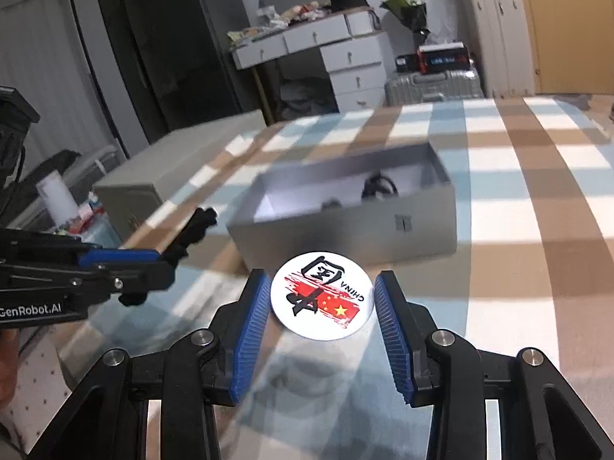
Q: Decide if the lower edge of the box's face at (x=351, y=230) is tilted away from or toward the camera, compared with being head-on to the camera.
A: away from the camera
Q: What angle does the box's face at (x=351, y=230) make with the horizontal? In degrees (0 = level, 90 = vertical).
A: 88 degrees
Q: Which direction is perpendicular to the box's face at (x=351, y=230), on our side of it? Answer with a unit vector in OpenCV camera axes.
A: [-0.16, 0.58, -0.80]
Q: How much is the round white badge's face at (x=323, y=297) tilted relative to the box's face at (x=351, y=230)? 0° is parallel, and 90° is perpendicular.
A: 73 degrees
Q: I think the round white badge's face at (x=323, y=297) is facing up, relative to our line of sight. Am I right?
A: yep
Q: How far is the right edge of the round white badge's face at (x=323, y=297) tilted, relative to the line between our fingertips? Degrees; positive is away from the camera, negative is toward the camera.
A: 3
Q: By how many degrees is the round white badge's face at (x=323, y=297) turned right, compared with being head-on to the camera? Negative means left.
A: 3
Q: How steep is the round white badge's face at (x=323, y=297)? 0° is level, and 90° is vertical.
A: 25 degrees
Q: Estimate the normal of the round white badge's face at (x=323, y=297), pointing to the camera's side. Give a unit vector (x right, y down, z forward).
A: [0.01, -0.60, -0.80]
